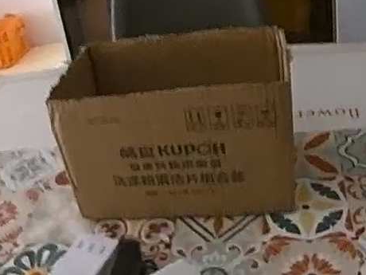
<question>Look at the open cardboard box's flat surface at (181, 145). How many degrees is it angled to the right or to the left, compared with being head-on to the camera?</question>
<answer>left by 10°</answer>
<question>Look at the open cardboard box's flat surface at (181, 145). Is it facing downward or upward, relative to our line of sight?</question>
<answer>down</answer>
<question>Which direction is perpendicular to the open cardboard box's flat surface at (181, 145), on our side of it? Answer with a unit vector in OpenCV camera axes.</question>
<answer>x=-0.14, y=0.54, z=-0.83</answer>
